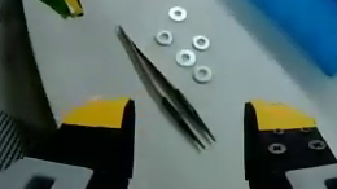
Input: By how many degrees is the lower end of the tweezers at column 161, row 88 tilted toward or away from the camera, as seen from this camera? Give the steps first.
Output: Ends: lower column 209, row 144; upper column 116, row 28
Axis, upper to lower (right, down, forward): [0.59, 0.75, -0.31]
Result: Toward the camera by 21 degrees.
